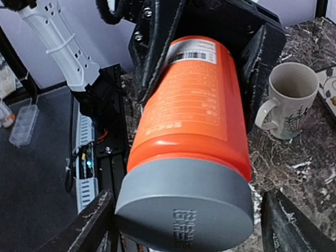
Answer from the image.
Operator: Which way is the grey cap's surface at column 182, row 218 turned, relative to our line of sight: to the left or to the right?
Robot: Left
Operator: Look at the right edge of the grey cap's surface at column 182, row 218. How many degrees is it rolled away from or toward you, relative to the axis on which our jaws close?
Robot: Toward by 3°
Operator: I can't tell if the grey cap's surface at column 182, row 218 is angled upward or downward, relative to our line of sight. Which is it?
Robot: Down
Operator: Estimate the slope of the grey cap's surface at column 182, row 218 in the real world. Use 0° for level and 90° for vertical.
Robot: 73°
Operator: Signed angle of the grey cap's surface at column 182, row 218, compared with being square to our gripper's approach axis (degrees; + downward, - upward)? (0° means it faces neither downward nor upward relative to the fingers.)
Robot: 1
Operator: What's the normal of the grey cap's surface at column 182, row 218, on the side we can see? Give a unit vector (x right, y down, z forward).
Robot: (-0.13, 0.61, -0.78)
